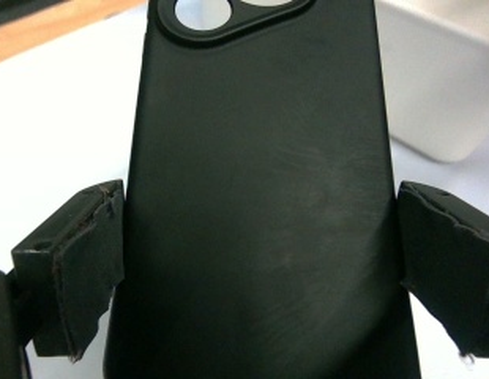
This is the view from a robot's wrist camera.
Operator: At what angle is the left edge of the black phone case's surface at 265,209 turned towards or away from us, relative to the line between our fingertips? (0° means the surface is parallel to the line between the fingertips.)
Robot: 0°
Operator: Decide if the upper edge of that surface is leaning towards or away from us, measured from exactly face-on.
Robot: away from us
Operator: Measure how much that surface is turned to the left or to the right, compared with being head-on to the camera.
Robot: 6° to the right
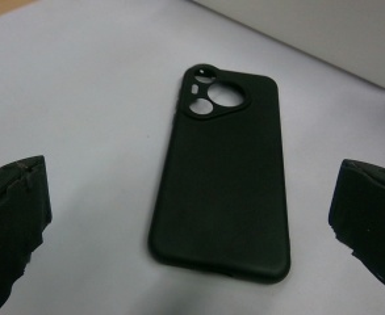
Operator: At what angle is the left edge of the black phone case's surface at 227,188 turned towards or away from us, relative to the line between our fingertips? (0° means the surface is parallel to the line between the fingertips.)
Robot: 2° towards us
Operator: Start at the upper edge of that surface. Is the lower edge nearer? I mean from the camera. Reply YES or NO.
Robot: YES
